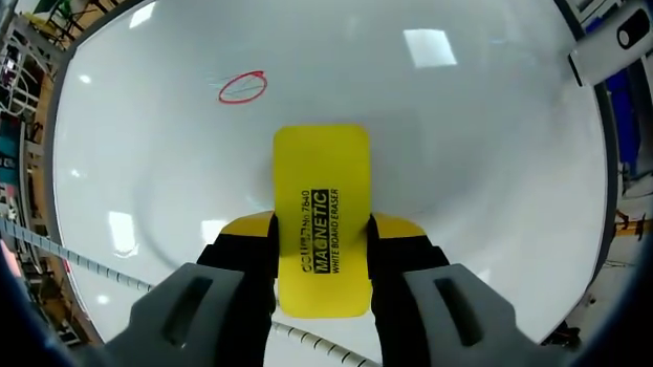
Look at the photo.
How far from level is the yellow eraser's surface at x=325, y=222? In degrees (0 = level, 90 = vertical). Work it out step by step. Normal (right, down, forward): [0.00, 0.04, -1.00]
Up: [-0.02, 0.03, -1.00]
Result: 1°.
